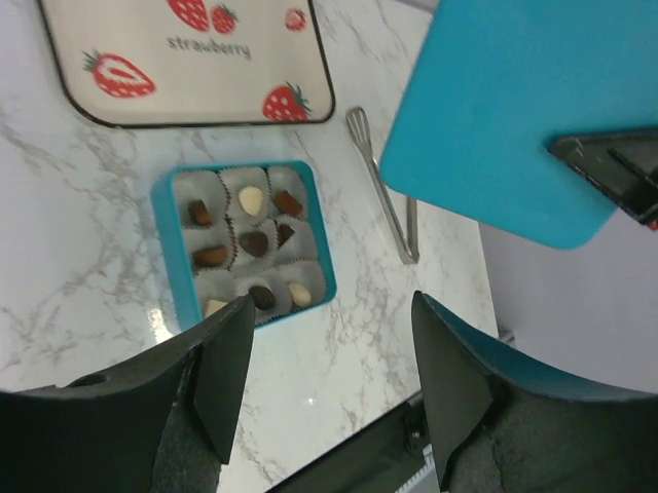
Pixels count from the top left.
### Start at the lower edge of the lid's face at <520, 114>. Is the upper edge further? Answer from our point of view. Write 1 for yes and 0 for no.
0

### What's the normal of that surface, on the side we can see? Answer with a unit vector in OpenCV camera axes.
[-0.15, 0.50, -0.85]

